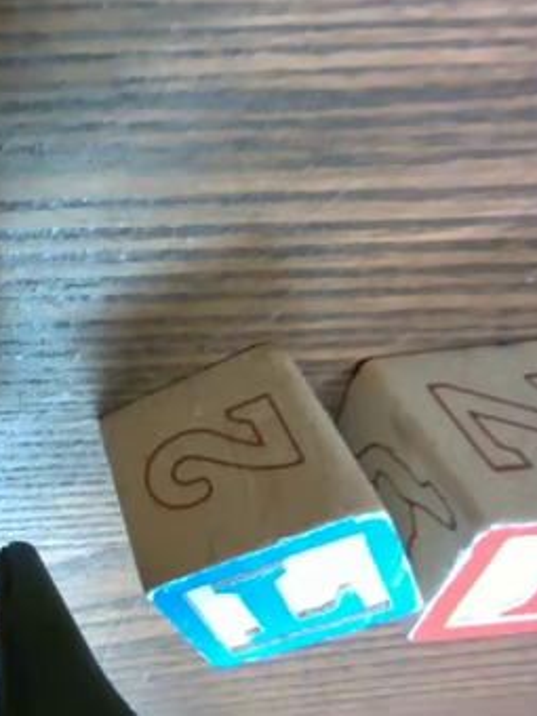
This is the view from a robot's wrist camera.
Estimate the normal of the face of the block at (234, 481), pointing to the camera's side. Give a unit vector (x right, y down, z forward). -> [-0.24, -0.64, -0.73]
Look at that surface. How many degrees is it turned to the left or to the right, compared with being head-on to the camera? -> left by 17°
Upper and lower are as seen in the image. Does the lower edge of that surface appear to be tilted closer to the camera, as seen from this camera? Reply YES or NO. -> YES
